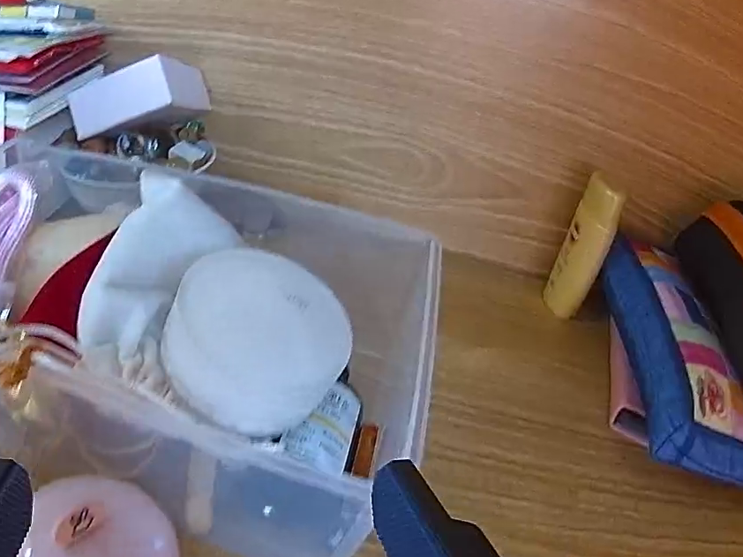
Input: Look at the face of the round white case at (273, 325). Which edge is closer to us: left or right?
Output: left
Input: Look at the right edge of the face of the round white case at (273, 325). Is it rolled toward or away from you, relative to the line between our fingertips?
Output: away
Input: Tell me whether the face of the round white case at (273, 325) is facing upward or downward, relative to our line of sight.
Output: up
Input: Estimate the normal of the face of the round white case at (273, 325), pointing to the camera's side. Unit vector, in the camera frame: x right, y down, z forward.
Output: (0.38, -0.66, -0.65)
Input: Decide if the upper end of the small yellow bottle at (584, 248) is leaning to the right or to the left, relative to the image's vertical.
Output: right
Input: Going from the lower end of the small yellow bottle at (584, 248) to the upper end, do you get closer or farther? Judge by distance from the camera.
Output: closer
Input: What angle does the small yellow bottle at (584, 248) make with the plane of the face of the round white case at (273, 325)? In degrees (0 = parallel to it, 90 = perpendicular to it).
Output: 75 degrees
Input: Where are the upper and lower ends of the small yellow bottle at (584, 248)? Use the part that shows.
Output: (610, 178) and (555, 316)
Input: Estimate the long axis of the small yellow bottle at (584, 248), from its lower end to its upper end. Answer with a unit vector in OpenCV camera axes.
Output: (0.21, -0.82, -0.53)
